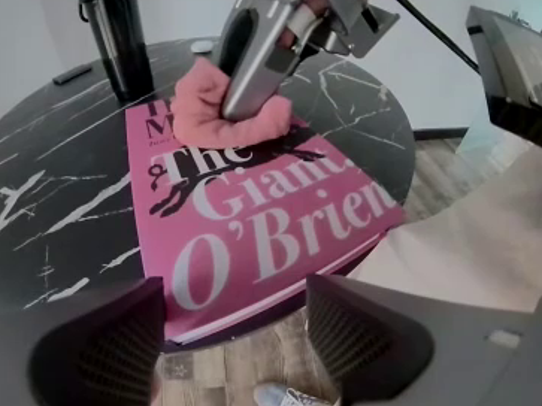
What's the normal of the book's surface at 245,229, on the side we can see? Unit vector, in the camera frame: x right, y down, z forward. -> [0.07, -0.61, -0.79]
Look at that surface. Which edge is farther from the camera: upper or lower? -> the upper edge
